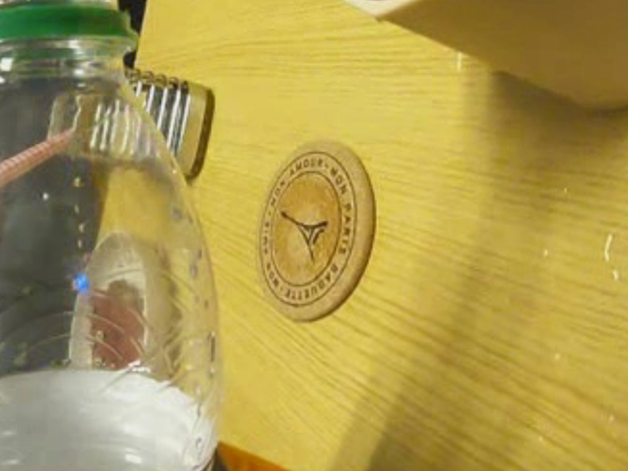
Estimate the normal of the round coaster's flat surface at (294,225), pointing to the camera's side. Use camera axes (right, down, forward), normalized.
x=-0.81, y=-0.18, z=-0.57

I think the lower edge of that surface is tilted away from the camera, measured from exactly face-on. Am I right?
No.

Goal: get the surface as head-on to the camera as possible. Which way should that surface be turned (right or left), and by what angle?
Turn it right by 57°.

